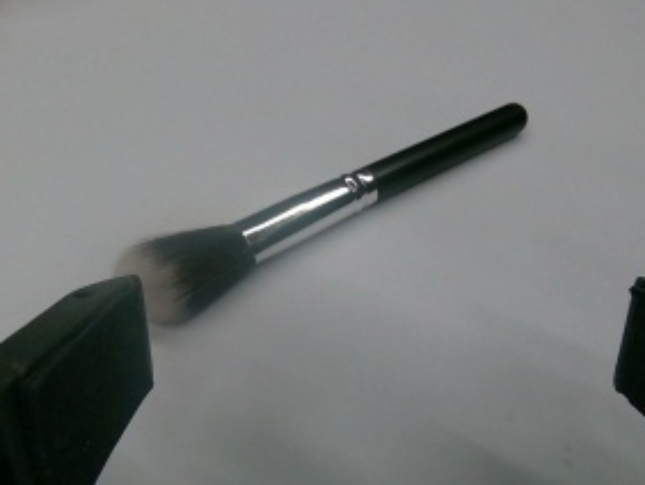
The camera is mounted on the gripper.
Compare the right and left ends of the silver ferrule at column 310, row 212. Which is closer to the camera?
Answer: The left end
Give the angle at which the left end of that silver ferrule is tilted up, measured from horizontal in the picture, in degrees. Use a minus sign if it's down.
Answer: -25
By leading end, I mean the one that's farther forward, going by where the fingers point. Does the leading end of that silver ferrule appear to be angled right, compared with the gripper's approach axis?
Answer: Yes
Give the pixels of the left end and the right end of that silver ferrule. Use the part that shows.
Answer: column 245, row 242 and column 374, row 181
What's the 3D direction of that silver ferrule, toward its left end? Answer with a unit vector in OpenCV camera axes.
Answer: (-0.81, 0.41, -0.41)
